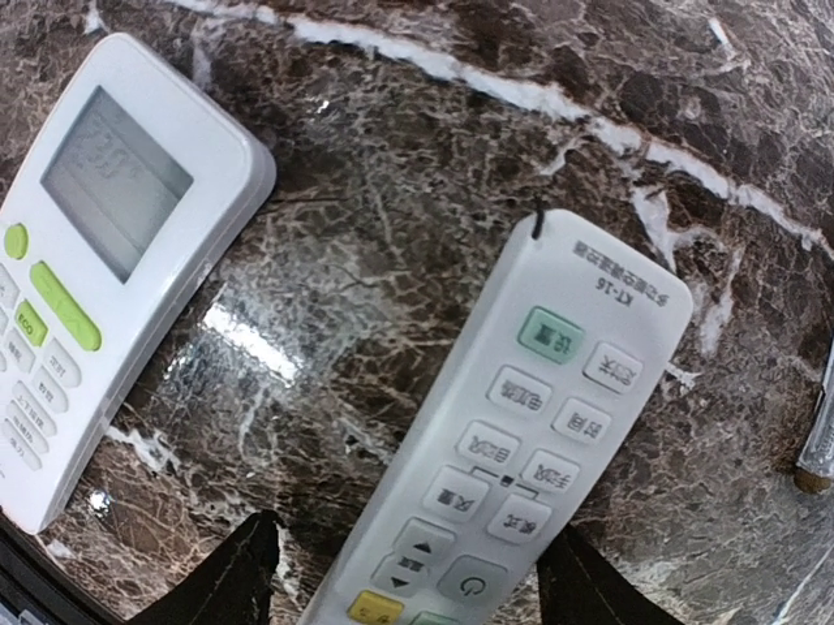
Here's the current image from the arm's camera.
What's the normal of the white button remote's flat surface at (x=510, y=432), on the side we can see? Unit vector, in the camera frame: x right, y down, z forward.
x=-0.02, y=0.15, z=-0.99
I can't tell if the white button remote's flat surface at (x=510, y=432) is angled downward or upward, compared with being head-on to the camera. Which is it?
Downward
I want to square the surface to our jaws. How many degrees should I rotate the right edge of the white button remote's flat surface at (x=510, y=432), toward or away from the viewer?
Turn it away from the viewer by 3°
